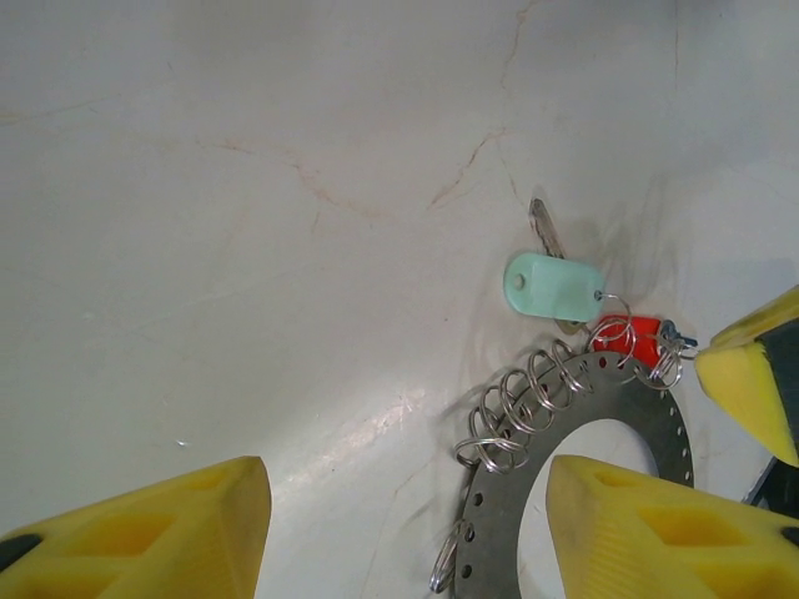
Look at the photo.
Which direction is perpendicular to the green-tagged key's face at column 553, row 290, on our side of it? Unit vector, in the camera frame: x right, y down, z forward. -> [0.47, 0.01, -0.88]
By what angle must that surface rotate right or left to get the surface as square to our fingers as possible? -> Turn it left by 31°
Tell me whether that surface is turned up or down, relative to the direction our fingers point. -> Up
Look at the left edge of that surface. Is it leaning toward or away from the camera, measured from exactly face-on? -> Toward
